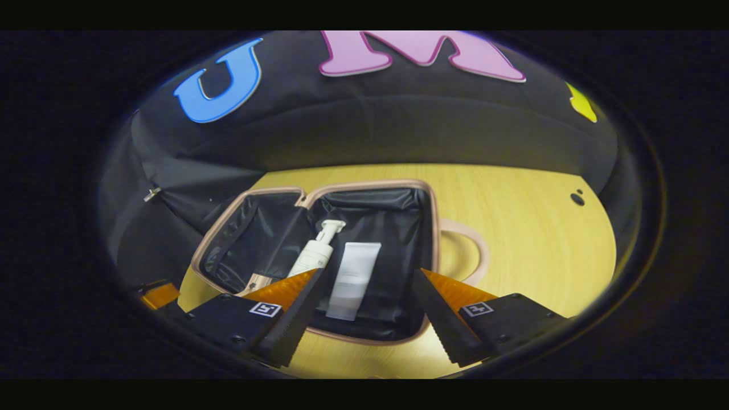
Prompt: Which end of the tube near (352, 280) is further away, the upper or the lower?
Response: Upper

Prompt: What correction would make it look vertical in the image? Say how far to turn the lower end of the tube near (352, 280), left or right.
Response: Turn it 18 degrees right

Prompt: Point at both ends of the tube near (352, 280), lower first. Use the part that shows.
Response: (339, 320) and (365, 239)

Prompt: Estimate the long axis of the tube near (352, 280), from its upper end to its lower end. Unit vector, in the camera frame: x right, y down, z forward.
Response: [-0.24, 0.74, -0.62]

